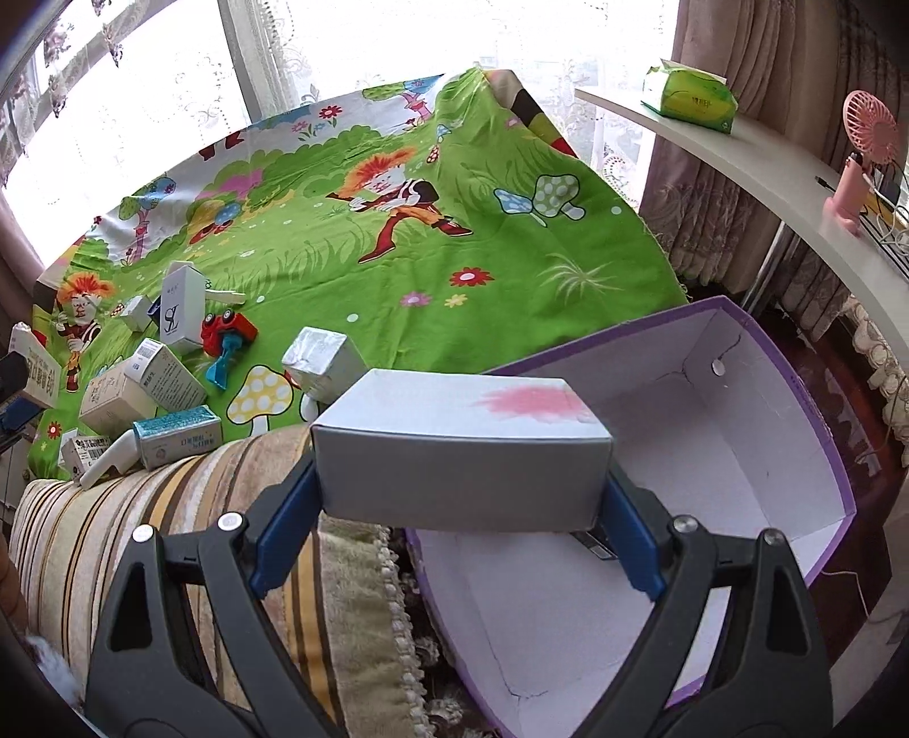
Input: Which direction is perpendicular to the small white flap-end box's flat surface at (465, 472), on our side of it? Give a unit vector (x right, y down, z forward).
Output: x=-0.05, y=0.21, z=-0.98
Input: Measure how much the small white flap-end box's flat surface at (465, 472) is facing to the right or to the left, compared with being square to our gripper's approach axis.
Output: Left by 2 deg.
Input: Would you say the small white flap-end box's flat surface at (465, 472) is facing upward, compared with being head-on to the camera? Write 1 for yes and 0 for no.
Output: 0
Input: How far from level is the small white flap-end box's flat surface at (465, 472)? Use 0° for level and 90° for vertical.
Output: 47 deg.
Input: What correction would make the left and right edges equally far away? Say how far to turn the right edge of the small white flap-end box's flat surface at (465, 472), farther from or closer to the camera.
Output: Turn it farther from the camera by 2 deg.
